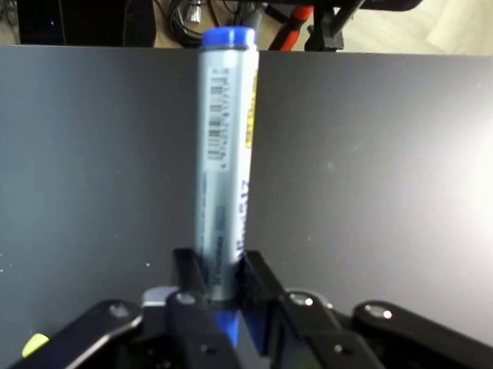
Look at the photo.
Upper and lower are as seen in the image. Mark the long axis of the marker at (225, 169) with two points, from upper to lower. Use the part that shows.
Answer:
(233, 27) and (218, 301)
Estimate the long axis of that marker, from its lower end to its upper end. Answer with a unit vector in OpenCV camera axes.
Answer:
[0.06, -0.96, -0.27]
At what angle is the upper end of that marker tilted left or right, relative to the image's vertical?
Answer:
right by 3°
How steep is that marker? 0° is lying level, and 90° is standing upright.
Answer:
35°
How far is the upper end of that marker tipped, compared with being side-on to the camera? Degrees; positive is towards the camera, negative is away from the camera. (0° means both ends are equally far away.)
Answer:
15
